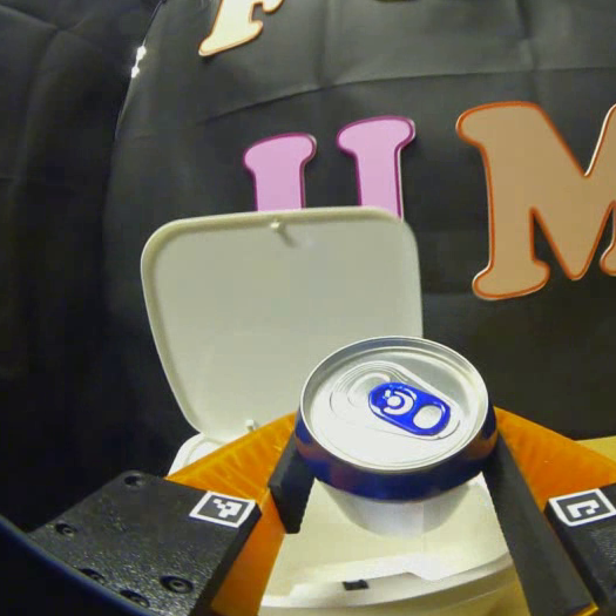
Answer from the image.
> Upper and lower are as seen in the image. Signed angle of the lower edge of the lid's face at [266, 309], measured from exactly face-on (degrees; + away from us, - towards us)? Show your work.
Normal (right, down, forward): [0.09, 0.32, -0.94]
Result: 19
